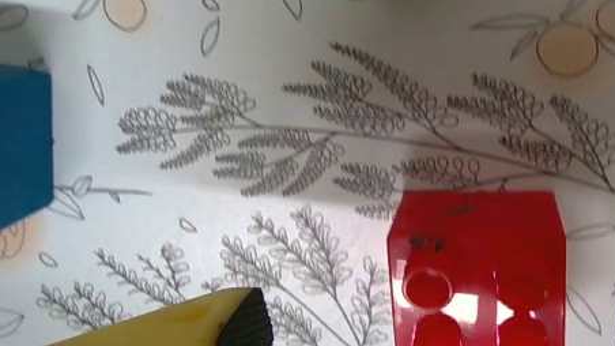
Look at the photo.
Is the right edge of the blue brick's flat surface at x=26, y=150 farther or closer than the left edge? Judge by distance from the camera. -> Farther
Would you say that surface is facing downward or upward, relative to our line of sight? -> Down
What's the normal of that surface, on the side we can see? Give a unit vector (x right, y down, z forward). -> (0.94, 0.20, -0.29)
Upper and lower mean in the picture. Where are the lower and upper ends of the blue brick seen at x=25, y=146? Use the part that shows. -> x=28, y=226 and x=23, y=66
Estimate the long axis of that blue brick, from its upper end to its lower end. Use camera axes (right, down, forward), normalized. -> (-0.08, 0.93, 0.37)
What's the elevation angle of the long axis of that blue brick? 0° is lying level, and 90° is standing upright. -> 2 degrees
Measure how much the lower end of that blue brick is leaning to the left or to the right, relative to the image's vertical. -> Right by 2 degrees
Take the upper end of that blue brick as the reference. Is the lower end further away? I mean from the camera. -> Yes
